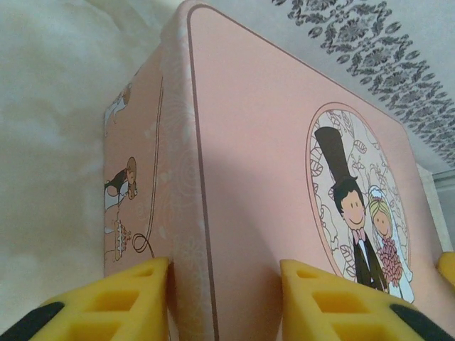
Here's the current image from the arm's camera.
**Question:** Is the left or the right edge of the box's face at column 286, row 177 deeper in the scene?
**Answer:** The right edge

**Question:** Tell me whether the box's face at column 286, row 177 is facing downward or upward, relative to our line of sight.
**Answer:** Upward

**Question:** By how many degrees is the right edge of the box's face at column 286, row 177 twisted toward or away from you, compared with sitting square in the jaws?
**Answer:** Away from me by 40°

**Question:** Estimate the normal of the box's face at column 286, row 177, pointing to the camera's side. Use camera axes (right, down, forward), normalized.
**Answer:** x=0.65, y=-0.27, z=-0.71

